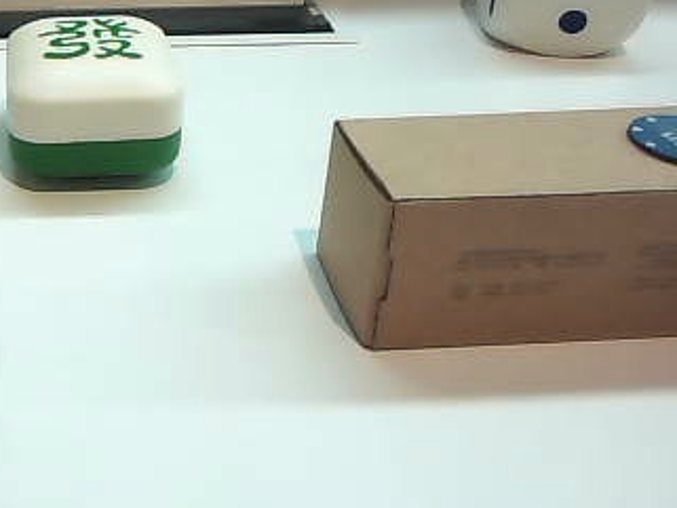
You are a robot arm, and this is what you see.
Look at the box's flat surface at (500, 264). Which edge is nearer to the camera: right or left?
The left edge
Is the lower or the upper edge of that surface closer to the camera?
The upper edge
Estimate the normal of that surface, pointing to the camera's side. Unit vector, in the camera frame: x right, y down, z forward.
(0.30, 0.54, -0.79)
